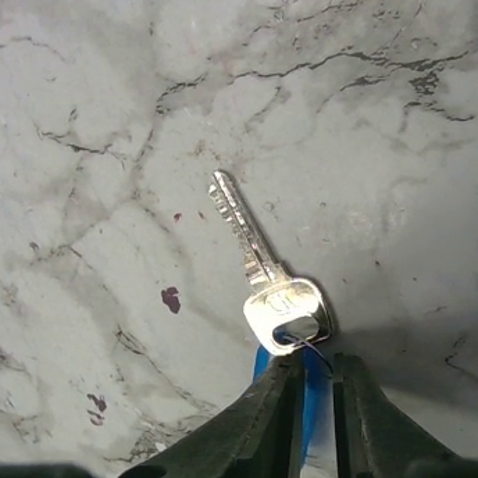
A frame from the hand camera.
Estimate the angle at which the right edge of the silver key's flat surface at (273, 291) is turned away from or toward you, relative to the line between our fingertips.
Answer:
22° toward me
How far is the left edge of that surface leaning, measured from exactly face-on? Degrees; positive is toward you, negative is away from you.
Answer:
-31
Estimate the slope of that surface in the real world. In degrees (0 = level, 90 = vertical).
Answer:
8°
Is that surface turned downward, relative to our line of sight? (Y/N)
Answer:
Y
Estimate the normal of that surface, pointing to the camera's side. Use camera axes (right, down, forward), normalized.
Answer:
[-0.53, 0.25, -0.81]
